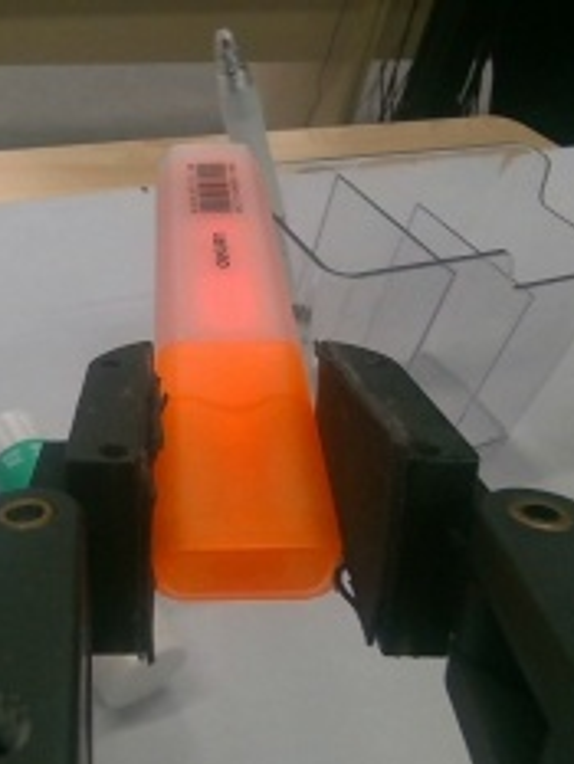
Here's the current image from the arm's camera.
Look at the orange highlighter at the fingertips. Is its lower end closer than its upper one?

yes

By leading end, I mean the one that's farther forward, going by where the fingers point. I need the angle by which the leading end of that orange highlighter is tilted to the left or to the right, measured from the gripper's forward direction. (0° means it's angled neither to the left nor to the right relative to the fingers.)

1° left

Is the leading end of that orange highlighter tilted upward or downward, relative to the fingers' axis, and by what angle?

28° up

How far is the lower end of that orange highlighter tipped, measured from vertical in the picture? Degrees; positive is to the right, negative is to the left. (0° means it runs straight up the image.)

7

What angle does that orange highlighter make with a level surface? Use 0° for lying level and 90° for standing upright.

2°

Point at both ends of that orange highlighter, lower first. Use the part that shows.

(260, 601) and (202, 142)

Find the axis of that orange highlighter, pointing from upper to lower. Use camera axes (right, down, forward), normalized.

[0.14, 0.71, -0.69]

